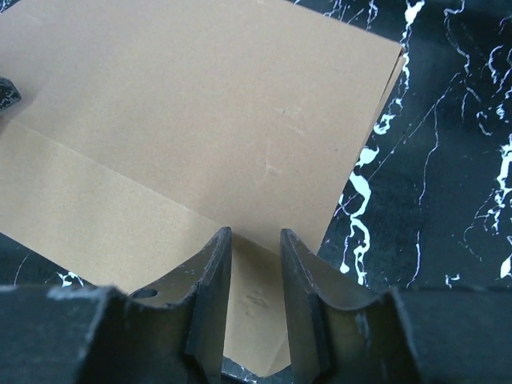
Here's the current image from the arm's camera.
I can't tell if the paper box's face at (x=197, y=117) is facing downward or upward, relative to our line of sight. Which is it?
Upward.
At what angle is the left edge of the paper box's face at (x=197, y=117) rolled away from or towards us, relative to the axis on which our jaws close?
3° towards us.
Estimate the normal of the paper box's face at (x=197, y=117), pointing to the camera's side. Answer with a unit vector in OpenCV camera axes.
(0.04, -0.37, -0.93)
